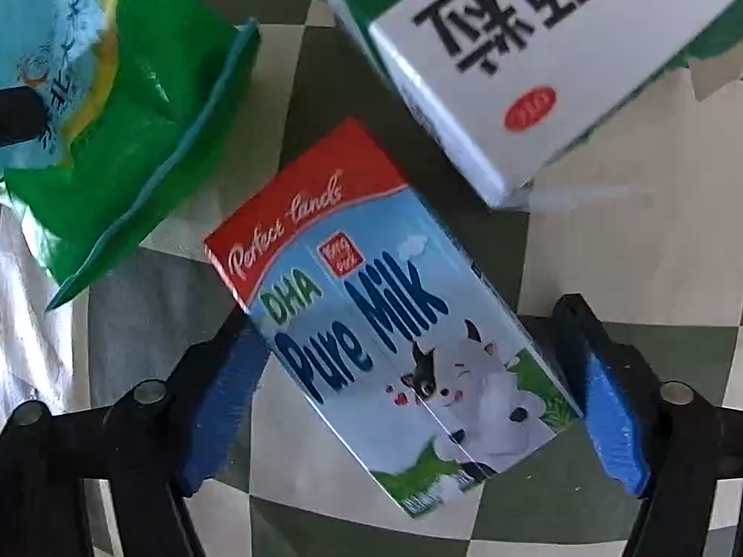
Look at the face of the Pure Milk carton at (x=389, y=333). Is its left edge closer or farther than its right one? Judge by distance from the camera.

farther

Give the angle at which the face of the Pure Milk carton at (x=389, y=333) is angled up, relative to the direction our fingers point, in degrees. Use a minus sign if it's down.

25

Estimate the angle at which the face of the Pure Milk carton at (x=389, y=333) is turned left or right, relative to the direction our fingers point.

8° left

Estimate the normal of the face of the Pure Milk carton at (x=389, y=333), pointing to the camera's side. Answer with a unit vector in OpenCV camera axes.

(-0.22, 0.03, -0.98)

